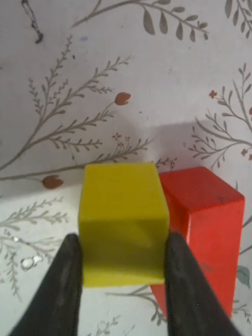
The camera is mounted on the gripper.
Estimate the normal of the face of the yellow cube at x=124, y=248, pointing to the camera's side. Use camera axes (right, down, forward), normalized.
(0.05, 0.47, -0.88)
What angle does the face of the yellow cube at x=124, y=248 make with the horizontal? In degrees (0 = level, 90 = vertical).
17°
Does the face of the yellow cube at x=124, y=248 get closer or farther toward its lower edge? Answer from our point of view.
farther
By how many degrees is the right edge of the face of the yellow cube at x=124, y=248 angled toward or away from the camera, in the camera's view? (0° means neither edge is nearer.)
away from the camera by 3°
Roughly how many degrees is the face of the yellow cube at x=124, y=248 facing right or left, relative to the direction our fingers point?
right by 2°
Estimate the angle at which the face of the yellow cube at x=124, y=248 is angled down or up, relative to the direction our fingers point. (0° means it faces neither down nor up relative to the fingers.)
up by 13°
